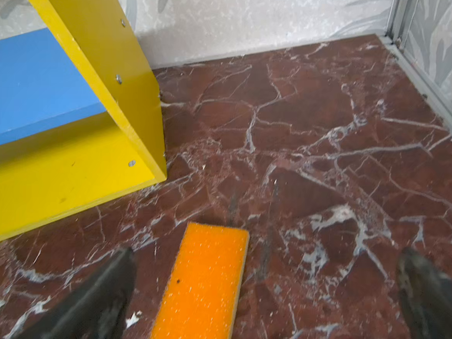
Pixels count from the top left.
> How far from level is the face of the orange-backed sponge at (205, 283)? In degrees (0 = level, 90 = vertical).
2°.
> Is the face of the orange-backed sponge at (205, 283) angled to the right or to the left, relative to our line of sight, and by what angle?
18° left.
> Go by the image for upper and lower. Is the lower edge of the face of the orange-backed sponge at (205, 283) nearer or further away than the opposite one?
Nearer.
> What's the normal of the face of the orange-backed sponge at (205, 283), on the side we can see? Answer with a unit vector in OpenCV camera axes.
(-0.24, -0.49, -0.84)
